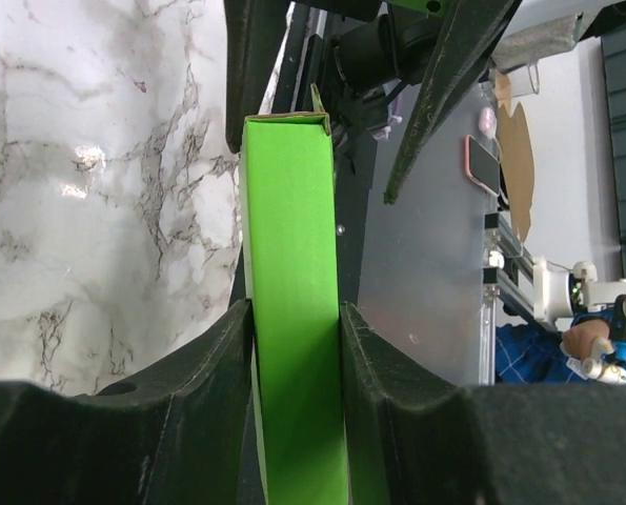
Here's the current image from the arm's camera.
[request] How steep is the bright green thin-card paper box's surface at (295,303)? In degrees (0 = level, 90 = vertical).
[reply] 38°.
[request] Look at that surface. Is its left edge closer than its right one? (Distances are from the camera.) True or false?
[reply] True.
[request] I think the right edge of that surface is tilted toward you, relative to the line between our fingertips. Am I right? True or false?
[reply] False.
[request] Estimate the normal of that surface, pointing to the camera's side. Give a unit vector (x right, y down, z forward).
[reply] x=0.20, y=0.02, z=-0.98
